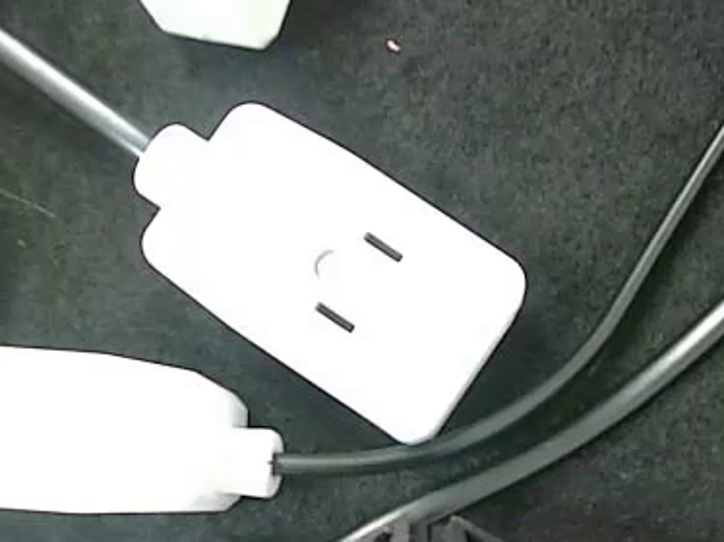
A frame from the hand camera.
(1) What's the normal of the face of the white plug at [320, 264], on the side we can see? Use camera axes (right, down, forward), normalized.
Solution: x=-0.26, y=-0.24, z=-0.93
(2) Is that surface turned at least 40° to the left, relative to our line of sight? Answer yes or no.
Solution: No.
